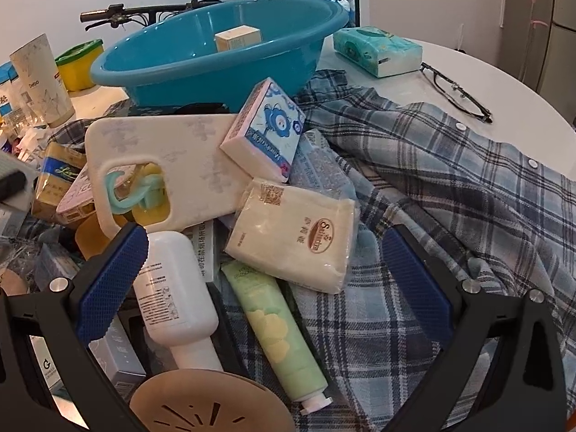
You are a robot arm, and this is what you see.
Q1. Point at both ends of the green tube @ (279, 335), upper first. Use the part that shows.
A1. (239, 258) and (323, 407)

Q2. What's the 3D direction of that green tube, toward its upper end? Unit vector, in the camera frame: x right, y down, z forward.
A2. [-0.47, -0.65, 0.60]

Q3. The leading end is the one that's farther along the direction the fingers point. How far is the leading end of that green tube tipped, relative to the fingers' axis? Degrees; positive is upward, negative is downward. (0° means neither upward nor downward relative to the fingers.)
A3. 17

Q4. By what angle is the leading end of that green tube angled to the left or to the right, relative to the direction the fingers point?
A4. Left by 25°.

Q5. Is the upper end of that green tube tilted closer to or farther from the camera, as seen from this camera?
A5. Farther.

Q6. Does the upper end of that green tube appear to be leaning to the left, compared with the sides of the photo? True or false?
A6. True.

